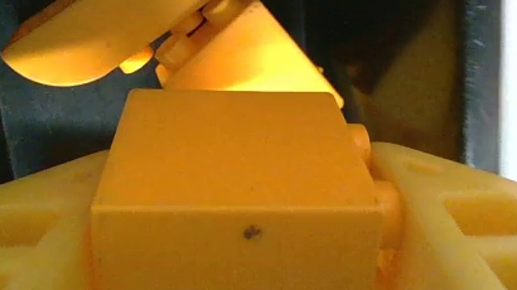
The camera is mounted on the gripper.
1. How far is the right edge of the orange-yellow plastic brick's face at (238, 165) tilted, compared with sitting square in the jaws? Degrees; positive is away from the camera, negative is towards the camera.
4
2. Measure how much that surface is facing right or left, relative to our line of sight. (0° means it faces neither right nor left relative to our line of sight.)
Right by 5 deg
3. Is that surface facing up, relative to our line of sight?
Yes
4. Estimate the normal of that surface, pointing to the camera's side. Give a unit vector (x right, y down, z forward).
x=0.06, y=-0.83, z=-0.56
